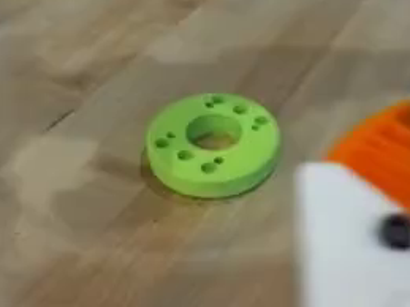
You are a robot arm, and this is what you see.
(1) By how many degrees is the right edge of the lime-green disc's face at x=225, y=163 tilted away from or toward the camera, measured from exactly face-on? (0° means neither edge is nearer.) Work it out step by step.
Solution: Normal (right, down, forward): x=-0.03, y=-0.71, z=-0.71
Result: 1° toward the camera
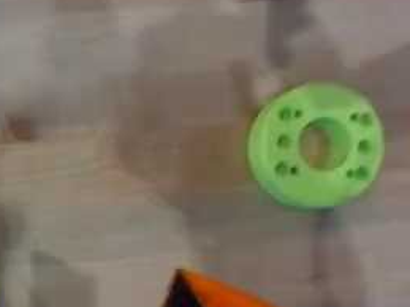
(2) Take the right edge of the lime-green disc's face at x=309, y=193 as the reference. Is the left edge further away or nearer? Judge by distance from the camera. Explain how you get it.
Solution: Normal (right, down, forward): x=0.47, y=-0.15, z=-0.87
Result: nearer
